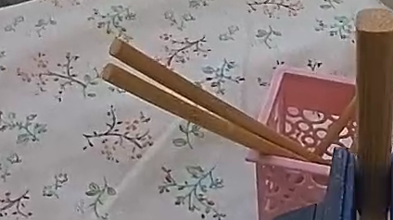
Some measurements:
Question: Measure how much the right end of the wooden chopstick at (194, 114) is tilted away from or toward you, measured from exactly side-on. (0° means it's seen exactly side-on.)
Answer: away by 45 degrees

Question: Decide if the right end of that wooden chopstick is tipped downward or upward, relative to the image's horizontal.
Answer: down

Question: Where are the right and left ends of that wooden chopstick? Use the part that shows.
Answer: (287, 157) and (103, 68)

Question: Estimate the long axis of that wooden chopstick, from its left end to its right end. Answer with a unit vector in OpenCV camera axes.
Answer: (0.66, 0.32, 0.68)

